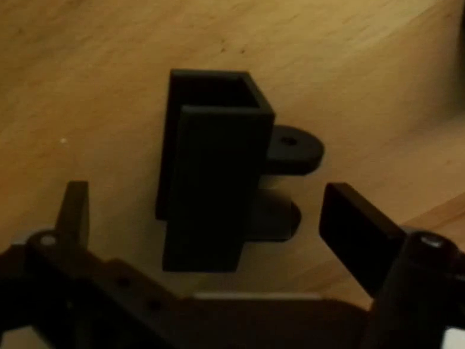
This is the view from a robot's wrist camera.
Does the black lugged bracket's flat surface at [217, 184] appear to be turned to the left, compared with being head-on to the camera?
No
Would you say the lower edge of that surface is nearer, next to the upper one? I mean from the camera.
No
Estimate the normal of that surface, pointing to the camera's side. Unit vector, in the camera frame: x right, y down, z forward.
[0.22, 0.57, -0.79]
